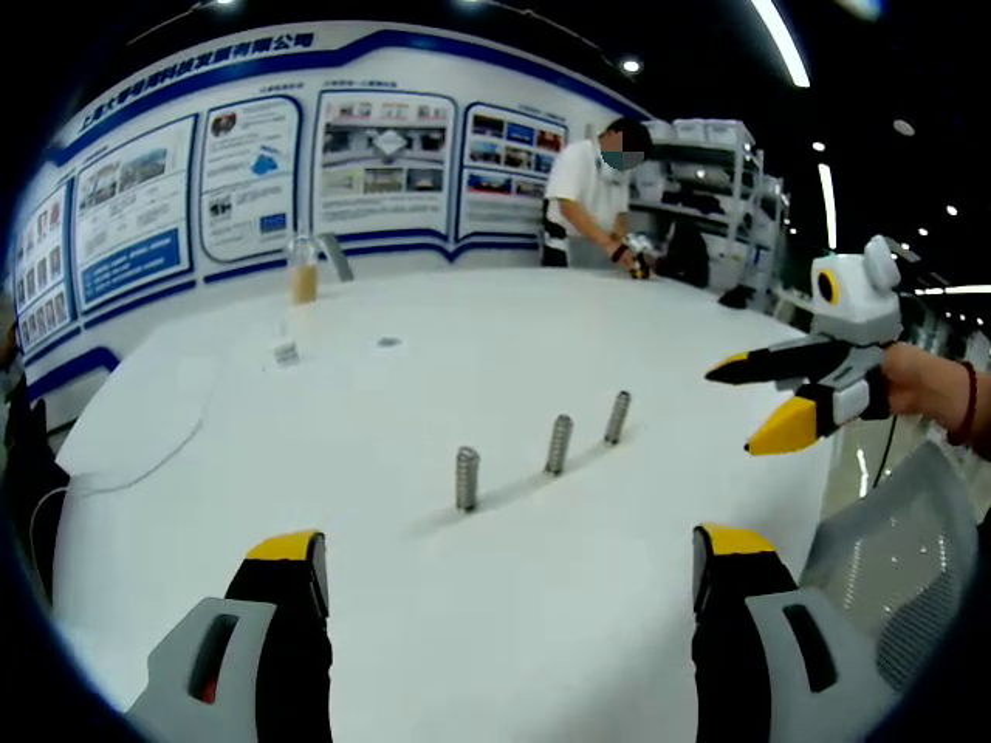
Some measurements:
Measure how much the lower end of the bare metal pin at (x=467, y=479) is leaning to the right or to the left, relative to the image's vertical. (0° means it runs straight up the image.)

left by 2°

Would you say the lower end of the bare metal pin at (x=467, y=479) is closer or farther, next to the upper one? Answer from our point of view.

farther

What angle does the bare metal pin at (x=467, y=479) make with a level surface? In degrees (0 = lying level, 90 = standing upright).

88°

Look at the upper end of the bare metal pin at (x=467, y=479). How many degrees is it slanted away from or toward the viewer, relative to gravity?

away by 1°

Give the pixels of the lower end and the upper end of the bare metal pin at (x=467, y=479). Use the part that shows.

(x=465, y=511) and (x=468, y=447)

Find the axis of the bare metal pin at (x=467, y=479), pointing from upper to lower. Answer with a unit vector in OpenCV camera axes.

[-0.09, 0.90, 0.43]

